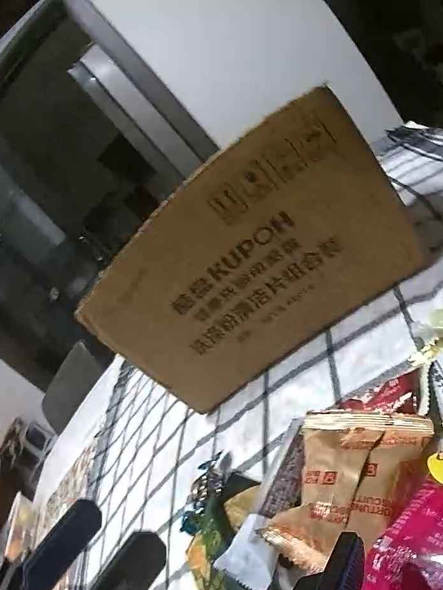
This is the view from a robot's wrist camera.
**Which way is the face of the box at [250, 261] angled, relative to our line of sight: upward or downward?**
downward

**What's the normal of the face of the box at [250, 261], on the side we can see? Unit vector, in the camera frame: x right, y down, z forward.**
[-0.11, 0.49, -0.86]

